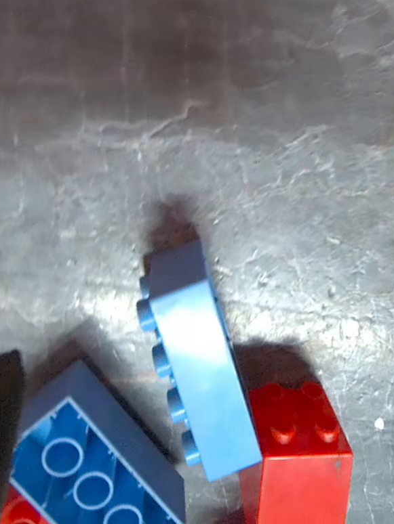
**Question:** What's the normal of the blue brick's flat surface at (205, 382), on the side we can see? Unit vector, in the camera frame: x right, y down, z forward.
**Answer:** (0.03, 0.43, -0.90)

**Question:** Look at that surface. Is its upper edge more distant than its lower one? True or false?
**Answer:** False

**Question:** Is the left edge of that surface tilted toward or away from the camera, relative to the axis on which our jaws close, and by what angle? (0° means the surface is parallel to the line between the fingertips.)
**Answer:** Toward by 5°

